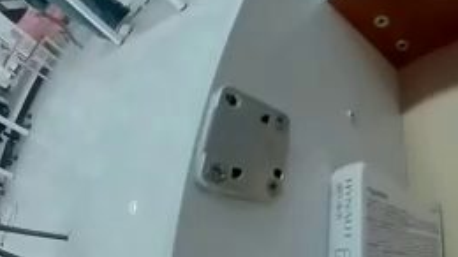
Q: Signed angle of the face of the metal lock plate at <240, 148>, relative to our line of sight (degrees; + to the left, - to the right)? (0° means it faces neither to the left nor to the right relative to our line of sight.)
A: -30
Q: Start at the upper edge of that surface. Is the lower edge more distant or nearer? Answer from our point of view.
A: nearer
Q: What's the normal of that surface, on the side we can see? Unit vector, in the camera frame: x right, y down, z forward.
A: (0.45, -0.30, -0.84)
